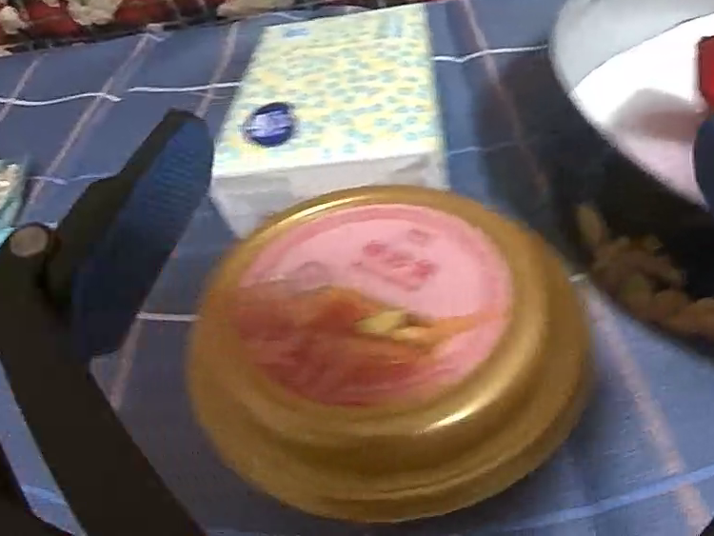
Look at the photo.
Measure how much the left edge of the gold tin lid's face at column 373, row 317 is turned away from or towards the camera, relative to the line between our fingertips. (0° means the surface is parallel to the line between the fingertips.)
Away by 6°
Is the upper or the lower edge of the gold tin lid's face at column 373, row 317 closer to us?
Lower
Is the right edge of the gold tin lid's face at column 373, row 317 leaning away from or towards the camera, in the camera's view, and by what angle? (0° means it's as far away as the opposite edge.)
Towards by 13°
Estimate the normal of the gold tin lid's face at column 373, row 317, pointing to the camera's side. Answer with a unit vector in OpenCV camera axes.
[-0.19, -0.64, -0.74]
